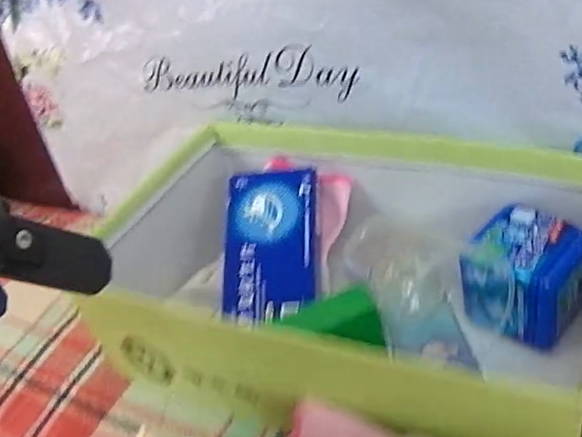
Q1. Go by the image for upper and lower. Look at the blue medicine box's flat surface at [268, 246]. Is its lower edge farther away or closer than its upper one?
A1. Closer

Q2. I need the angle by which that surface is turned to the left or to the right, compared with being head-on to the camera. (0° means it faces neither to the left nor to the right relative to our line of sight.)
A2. To the left by 17 deg

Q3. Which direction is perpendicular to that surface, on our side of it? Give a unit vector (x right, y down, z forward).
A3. [-0.24, -0.45, -0.86]

